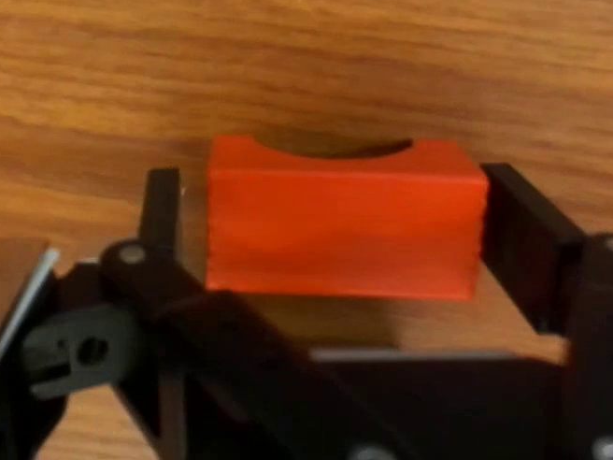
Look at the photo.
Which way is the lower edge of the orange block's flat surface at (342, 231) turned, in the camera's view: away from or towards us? away
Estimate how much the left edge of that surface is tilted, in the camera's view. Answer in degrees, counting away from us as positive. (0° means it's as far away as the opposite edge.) -8
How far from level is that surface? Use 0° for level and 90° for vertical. 3°
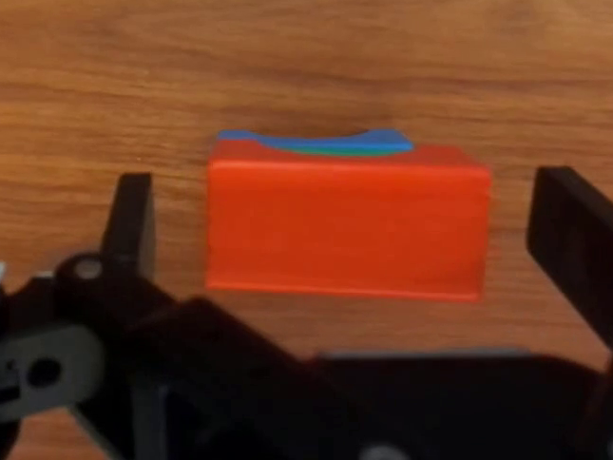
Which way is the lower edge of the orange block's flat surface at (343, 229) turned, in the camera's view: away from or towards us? away
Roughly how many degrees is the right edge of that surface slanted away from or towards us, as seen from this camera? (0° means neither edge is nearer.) 4° towards
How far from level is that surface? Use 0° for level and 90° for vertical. 8°
